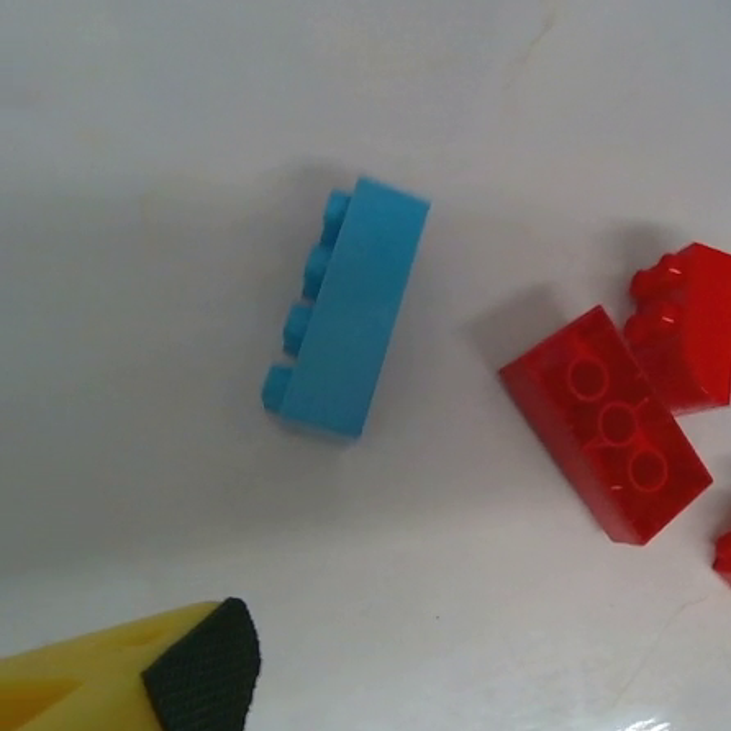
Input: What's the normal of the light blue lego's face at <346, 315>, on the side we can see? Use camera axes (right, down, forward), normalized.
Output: x=0.12, y=-0.17, z=-0.98
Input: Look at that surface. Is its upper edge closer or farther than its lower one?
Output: Farther.
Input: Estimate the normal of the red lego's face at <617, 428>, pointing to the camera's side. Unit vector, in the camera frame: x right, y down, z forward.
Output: x=0.10, y=-0.18, z=-0.98
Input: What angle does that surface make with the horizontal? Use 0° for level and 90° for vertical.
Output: 1°.
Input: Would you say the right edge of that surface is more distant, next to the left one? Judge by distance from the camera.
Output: Yes.
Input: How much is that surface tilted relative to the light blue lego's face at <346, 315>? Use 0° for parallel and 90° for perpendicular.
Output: 1°.
